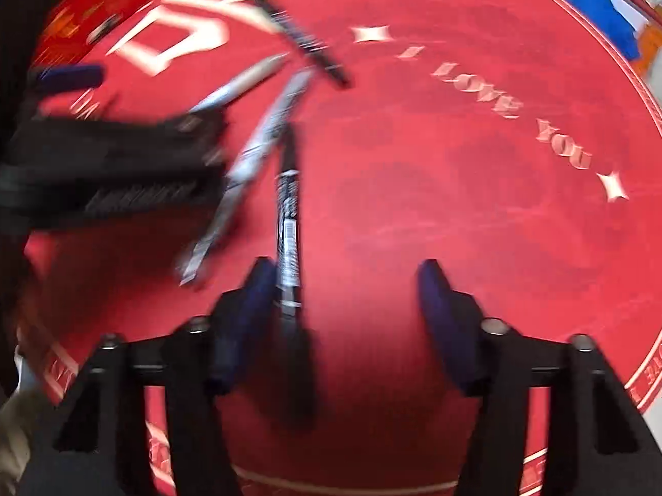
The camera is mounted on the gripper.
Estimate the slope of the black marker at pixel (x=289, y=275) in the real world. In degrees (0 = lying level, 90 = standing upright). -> 1°.
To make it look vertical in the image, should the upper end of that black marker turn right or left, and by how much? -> Turn it right by 2°.
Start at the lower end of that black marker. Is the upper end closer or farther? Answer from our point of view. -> Farther.
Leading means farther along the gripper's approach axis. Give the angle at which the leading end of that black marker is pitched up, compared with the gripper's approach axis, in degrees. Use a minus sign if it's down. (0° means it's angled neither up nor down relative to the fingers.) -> 49
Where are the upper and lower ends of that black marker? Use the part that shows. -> (x=288, y=123) and (x=300, y=425)
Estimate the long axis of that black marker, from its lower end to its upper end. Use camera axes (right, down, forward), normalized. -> x=-0.07, y=-0.96, z=0.26
